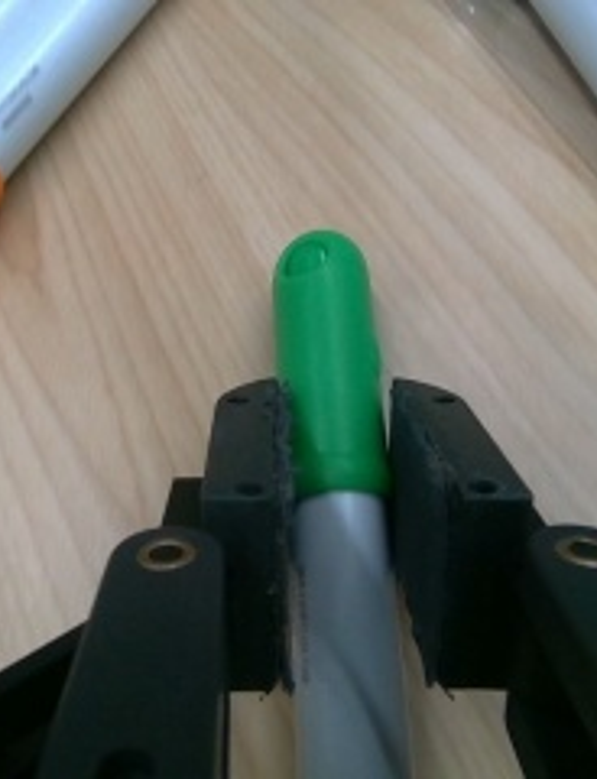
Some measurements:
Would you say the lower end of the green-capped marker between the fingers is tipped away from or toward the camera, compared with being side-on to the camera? toward the camera
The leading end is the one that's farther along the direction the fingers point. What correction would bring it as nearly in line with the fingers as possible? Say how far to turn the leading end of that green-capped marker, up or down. turn it down by 46°
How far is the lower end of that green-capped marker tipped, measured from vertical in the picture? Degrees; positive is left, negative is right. -8
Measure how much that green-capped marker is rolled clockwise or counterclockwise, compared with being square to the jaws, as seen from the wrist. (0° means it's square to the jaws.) counterclockwise by 7°
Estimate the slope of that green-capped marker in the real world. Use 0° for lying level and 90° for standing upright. 1°
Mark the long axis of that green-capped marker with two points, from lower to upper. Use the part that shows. [351, 499] and [313, 231]
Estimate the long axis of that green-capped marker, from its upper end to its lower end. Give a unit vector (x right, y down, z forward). x=0.10, y=0.89, z=-0.44
